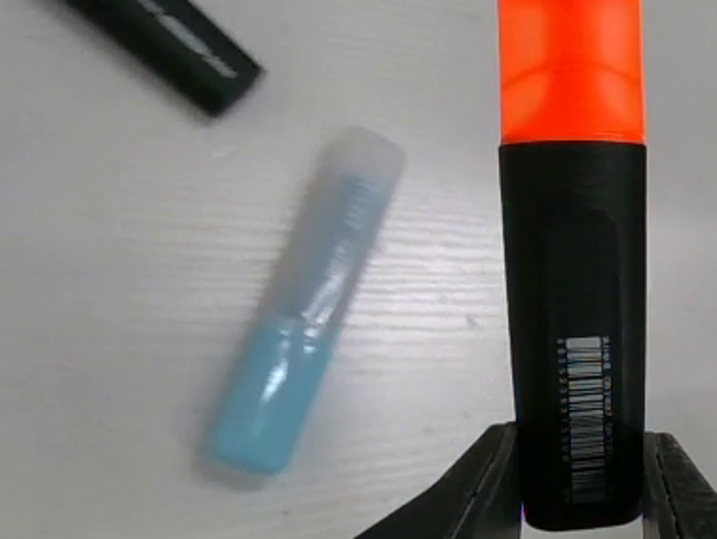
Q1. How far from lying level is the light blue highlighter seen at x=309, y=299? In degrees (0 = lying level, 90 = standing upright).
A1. 10 degrees.

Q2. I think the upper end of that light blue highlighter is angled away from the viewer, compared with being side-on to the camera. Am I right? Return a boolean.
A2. True

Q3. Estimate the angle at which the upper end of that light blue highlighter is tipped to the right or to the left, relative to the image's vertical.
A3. To the right by 21 degrees.

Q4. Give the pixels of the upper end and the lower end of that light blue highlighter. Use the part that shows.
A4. x=373, y=133 and x=245, y=471

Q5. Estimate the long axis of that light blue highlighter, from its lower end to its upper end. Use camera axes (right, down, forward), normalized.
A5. [0.29, -0.82, 0.50]

